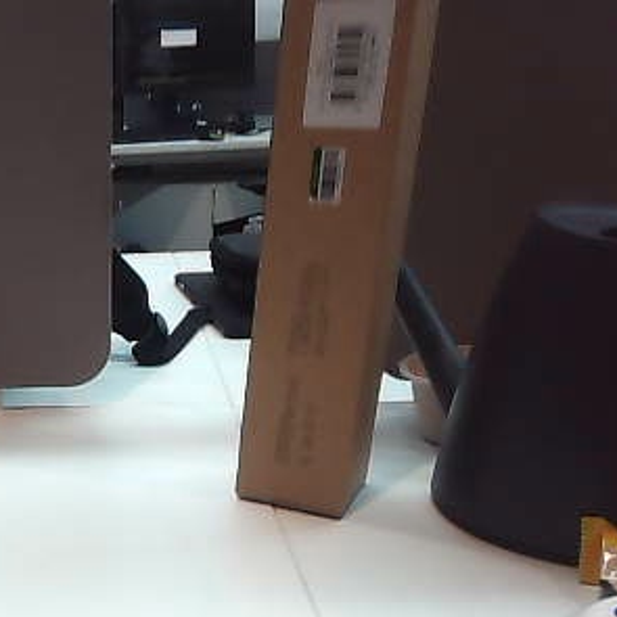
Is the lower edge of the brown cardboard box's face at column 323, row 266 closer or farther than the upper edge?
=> Farther.
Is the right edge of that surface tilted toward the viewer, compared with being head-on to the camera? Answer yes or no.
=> Yes.
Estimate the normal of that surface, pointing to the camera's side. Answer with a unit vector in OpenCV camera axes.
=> [-0.28, 0.17, -0.94]
